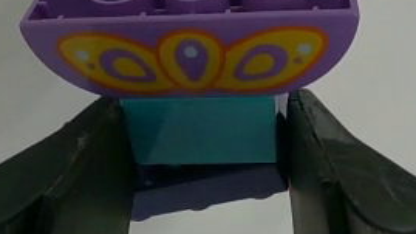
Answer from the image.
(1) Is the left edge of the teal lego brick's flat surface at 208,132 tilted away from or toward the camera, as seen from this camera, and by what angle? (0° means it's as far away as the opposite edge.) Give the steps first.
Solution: Normal (right, down, forward): [-0.09, 0.66, -0.75]
Result: 7 degrees away from the camera
